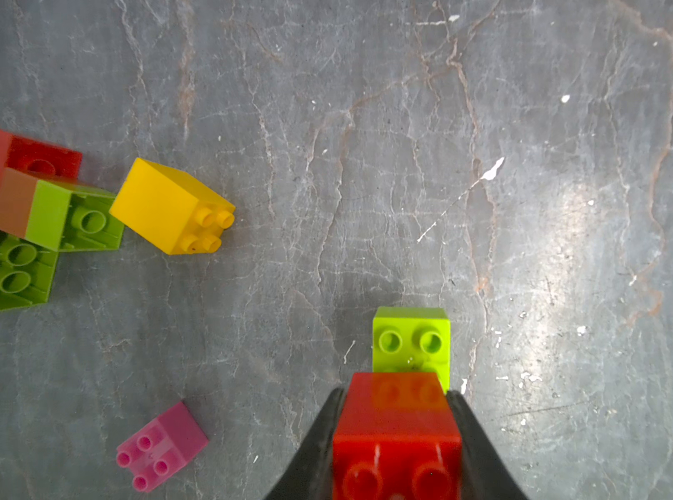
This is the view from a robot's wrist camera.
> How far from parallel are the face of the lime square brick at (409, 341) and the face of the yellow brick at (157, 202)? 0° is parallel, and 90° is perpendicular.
3 deg.
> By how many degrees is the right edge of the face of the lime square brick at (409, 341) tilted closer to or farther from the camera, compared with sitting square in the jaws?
Closer by 3 deg.
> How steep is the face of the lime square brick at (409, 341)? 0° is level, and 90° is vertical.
4 deg.
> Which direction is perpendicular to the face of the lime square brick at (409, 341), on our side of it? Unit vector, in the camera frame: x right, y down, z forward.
x=-0.26, y=-0.01, z=-0.97
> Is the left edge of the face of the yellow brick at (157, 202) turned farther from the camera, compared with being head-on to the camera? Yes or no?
Yes.
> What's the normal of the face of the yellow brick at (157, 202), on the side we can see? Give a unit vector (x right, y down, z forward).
x=-0.26, y=0.05, z=-0.97
